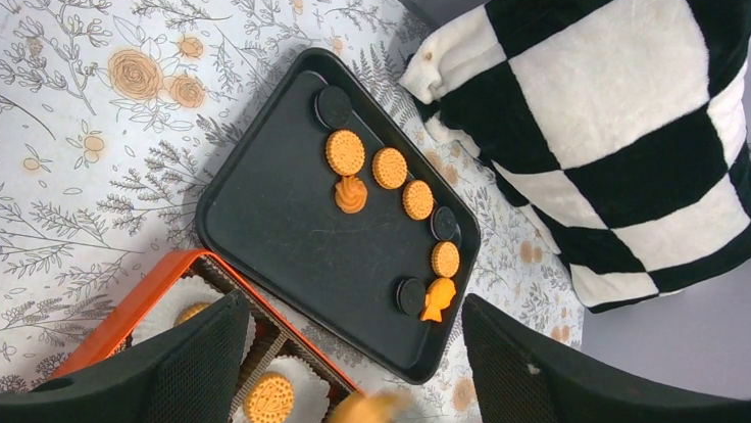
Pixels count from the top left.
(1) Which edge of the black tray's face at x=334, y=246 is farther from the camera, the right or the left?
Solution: Right.
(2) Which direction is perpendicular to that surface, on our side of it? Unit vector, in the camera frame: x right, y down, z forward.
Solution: [0.67, -0.08, -0.74]
